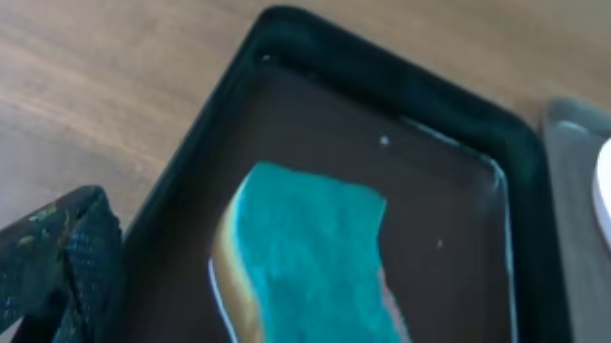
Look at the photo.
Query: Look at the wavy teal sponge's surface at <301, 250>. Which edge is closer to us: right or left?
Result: left
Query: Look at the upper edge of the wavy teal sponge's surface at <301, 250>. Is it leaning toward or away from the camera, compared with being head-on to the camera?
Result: away
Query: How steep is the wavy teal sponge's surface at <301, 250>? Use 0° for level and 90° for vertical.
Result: 5°
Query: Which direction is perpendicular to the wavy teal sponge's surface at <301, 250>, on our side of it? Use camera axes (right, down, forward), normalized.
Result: x=0.36, y=-0.54, z=-0.76
